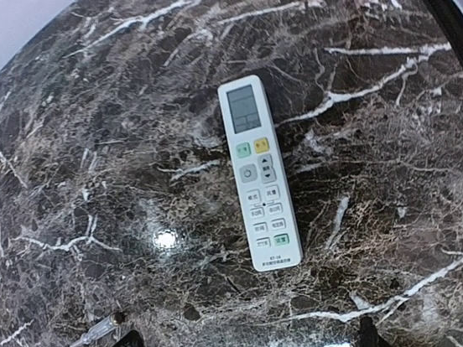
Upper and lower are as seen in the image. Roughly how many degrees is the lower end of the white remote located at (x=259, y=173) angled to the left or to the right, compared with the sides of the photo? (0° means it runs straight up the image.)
to the right by 12 degrees
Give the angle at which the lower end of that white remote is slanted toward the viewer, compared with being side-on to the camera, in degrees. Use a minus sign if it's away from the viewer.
13
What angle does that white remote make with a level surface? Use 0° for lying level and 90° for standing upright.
1 degree
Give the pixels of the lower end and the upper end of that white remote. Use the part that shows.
(x=278, y=269) and (x=238, y=78)
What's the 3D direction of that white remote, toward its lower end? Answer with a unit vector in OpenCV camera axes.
x=0.19, y=0.96, z=-0.22
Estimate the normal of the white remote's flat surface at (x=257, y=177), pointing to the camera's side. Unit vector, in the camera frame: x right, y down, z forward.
x=-0.33, y=-0.14, z=-0.93
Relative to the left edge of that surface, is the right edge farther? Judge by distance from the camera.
no
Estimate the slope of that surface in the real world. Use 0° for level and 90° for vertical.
0 degrees
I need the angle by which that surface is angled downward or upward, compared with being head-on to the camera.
upward by 8 degrees
